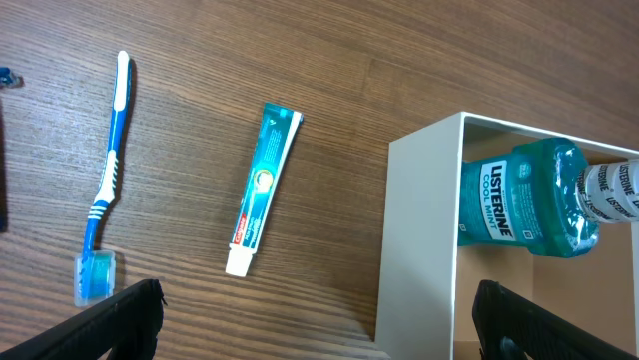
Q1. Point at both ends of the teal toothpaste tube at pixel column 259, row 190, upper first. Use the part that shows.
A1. column 284, row 107 and column 235, row 275

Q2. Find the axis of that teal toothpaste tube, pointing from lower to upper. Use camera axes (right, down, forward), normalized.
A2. (0.23, -0.94, 0.27)

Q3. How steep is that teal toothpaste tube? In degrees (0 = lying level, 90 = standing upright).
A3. 5 degrees

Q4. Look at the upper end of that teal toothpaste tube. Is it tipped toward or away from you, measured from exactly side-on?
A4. away from me

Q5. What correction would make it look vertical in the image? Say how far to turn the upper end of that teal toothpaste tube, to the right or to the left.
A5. turn it to the left by 16 degrees

